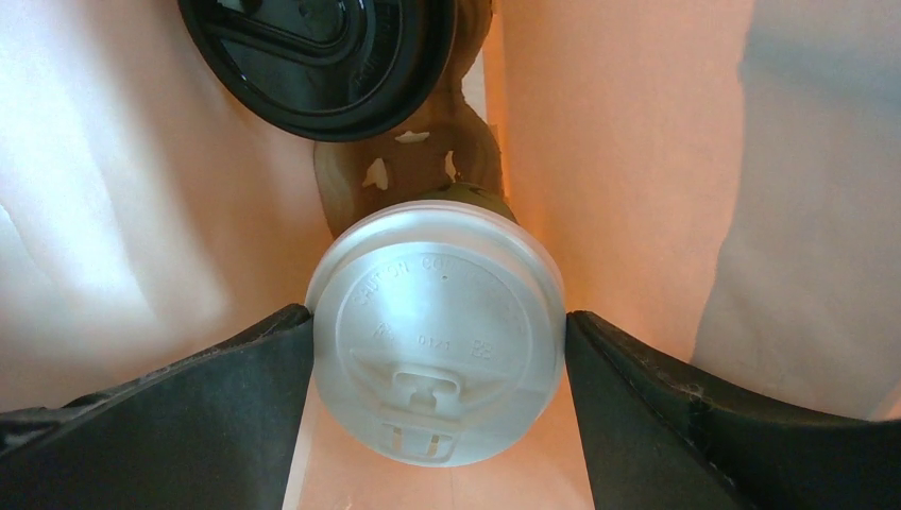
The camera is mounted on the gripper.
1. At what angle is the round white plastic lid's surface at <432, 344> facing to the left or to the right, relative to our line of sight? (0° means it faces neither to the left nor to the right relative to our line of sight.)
8 deg to the left
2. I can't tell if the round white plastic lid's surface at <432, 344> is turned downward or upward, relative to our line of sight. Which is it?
downward
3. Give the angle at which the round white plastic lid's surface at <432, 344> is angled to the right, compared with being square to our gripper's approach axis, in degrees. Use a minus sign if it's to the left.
-6
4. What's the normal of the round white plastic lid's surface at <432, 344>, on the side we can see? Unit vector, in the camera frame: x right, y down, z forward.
x=-0.08, y=0.34, z=-0.94
